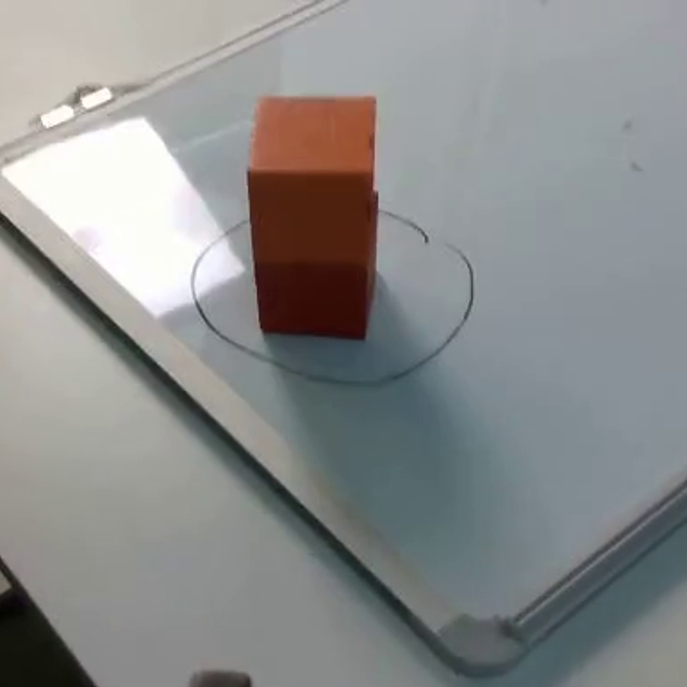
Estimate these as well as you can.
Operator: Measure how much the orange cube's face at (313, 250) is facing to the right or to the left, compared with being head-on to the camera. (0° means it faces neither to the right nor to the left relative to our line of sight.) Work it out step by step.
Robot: Normal (right, down, forward): x=-0.02, y=0.77, z=-0.64
Result: 3° to the left
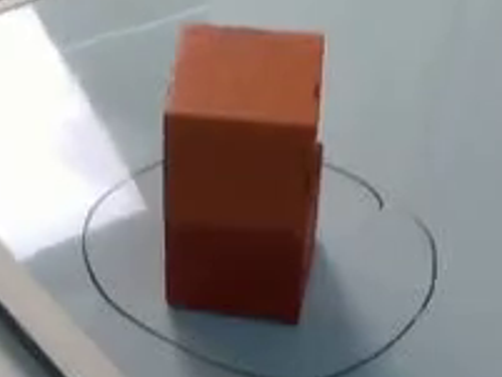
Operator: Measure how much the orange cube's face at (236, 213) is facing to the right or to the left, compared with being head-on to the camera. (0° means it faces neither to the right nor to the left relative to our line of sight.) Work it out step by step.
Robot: Normal (right, down, forward): x=-0.08, y=0.72, z=-0.69
Result: 7° to the left
